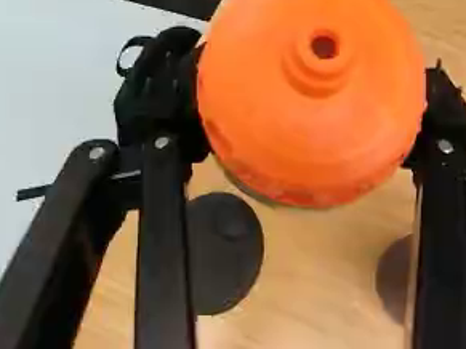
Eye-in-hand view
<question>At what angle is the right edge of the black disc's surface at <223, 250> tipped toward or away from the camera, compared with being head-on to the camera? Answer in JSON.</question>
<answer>{"direction": "toward", "degrees": 3}</answer>
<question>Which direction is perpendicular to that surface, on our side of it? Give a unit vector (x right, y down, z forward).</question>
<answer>x=-0.04, y=-0.17, z=-0.99</answer>
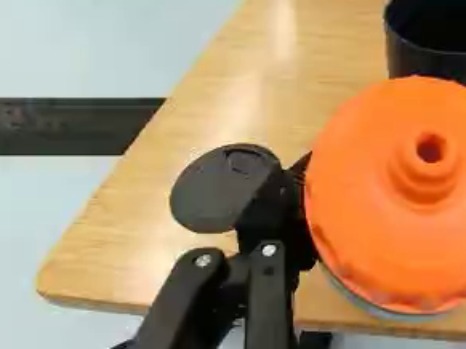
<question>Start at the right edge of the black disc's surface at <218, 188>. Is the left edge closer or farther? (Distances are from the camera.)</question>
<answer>Farther.</answer>
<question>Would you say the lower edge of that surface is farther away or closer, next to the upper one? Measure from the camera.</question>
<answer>Closer.</answer>
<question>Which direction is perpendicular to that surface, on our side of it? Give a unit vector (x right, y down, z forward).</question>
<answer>x=-0.29, y=-0.61, z=-0.74</answer>
